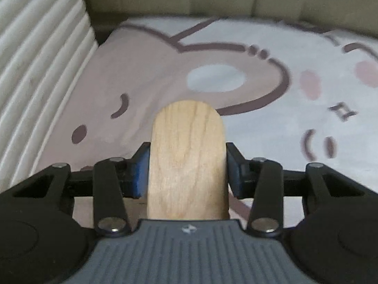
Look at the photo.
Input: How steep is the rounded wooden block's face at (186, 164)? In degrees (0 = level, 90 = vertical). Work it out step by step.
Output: Normal (right, down, forward): [0.00, -0.48, -0.88]
Up: [-0.03, -0.45, -0.89]
Result: 3°.
